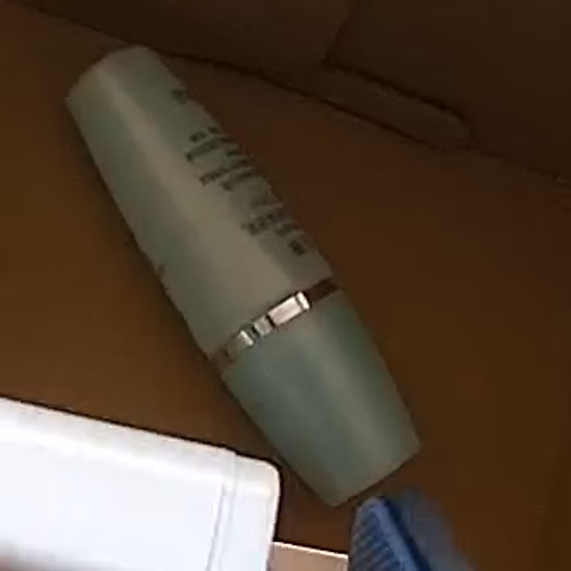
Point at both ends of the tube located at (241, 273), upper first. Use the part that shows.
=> (104, 56) and (374, 491)
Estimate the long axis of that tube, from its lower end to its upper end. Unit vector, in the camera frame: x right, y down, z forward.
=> (-0.53, -0.84, 0.13)
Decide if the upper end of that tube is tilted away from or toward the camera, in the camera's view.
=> Away
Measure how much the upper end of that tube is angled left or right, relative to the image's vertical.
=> Left by 32 degrees
